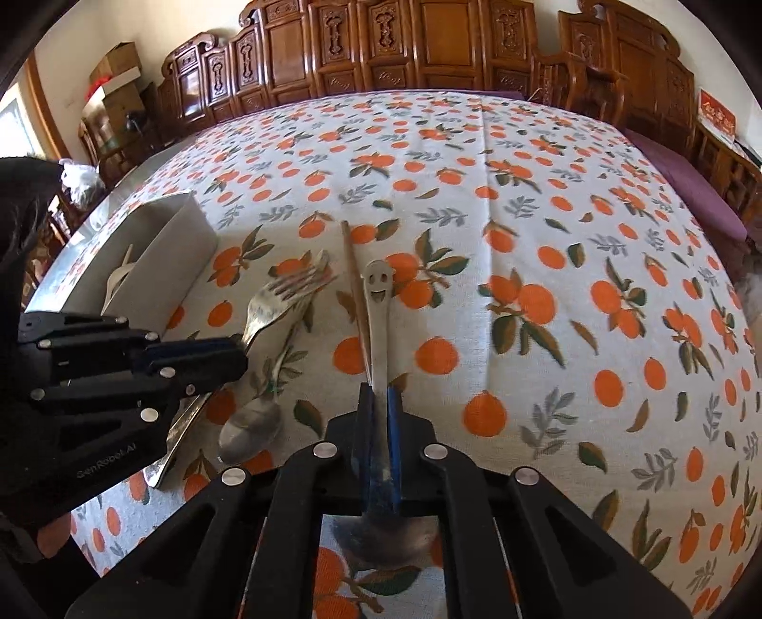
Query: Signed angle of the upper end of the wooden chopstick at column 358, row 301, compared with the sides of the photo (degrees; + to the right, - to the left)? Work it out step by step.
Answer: Ends: upper column 345, row 220; lower column 372, row 382
Result: -9
